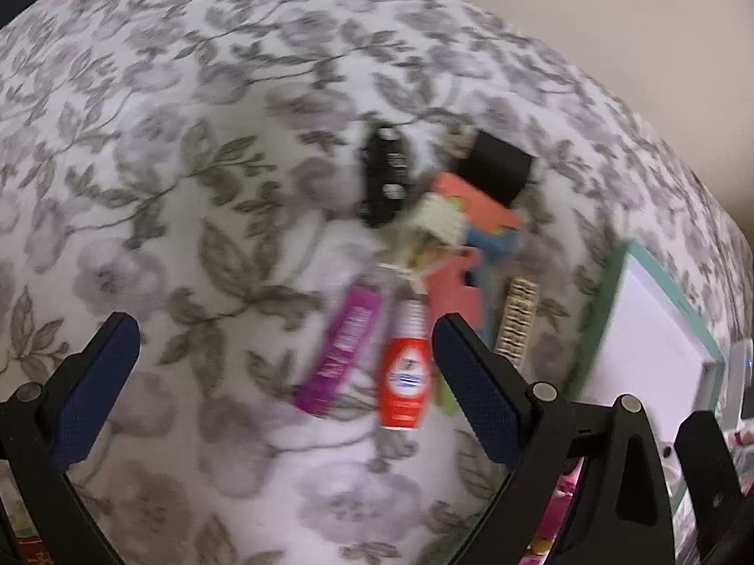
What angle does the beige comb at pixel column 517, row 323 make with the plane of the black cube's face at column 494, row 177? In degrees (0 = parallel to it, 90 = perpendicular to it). 69°
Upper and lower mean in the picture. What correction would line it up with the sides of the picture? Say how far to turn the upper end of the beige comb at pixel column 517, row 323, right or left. turn it left by 10°
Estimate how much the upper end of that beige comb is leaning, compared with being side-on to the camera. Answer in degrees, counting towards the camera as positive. -17
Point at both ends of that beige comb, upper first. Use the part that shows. column 524, row 276 and column 507, row 369
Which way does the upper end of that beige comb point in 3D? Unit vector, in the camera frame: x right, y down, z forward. x=0.29, y=-0.90, z=0.32
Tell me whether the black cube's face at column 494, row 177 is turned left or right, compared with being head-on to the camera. left
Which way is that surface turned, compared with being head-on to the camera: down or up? down
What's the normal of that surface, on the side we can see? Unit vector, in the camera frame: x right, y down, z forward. x=-0.46, y=0.69, z=-0.55
